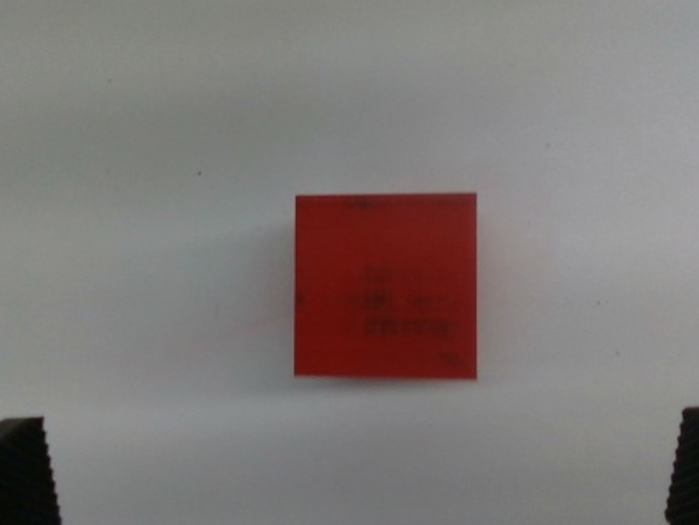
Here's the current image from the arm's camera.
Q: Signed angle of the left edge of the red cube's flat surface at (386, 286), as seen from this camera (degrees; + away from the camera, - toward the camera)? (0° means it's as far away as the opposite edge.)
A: 1
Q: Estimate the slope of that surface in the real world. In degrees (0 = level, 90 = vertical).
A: 2 deg
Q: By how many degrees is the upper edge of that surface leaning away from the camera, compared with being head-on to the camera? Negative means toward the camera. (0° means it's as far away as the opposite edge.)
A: -4
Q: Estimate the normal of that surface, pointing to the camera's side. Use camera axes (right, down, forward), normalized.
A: x=-0.07, y=0.04, z=-1.00
